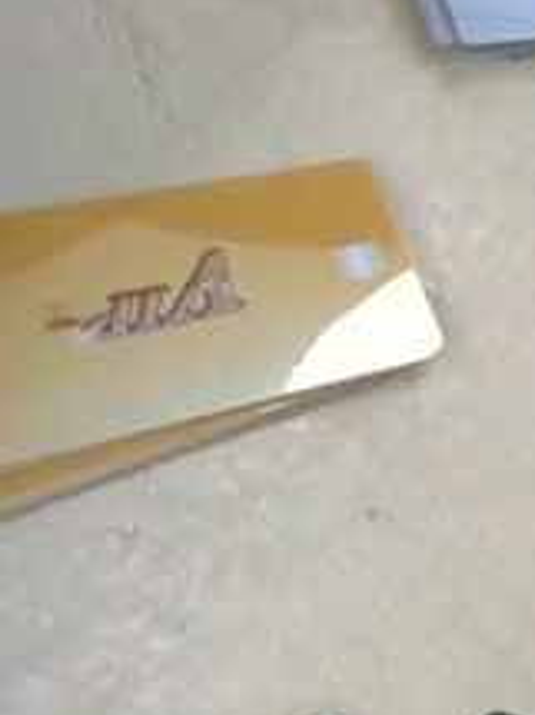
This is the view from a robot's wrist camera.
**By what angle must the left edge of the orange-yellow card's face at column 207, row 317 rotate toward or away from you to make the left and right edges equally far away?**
turn it 5° away from me

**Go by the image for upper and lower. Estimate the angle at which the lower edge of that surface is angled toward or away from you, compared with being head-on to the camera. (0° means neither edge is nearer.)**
18° toward me

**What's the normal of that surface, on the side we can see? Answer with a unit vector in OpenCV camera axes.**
(0.11, -0.29, -0.95)

